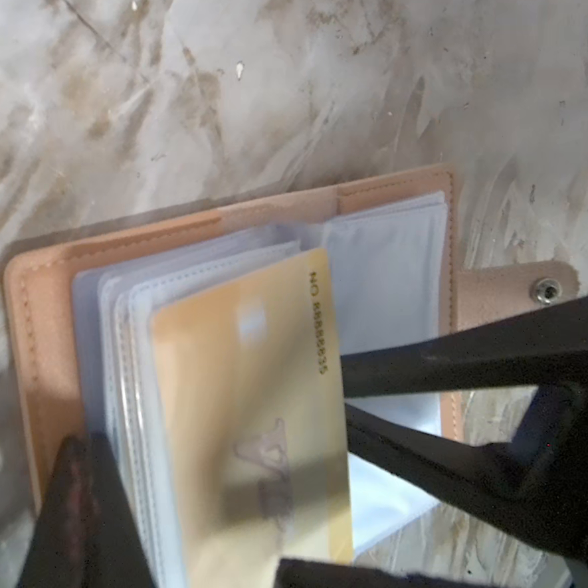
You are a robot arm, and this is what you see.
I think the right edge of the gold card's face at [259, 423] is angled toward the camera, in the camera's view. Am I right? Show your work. Normal (right, down, forward): (0.75, 0.17, -0.64)
Result: no
